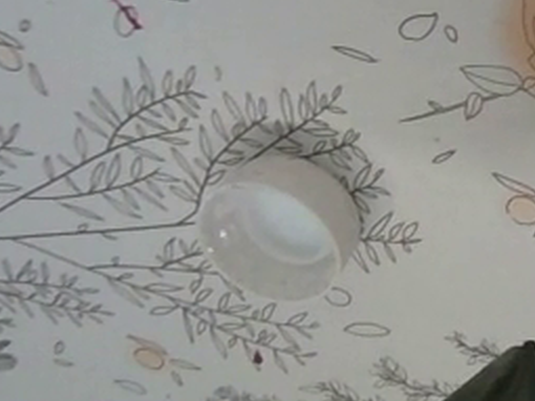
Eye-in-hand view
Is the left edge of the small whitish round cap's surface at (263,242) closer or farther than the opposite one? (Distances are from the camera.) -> Farther
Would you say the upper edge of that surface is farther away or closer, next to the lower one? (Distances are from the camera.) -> Closer
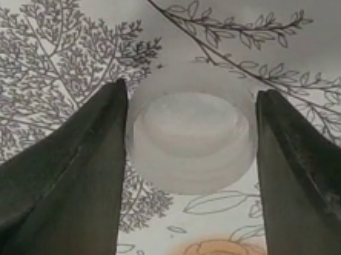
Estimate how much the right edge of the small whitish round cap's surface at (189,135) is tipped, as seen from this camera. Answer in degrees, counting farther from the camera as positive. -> 5
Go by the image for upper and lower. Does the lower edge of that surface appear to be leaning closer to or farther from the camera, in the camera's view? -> Farther
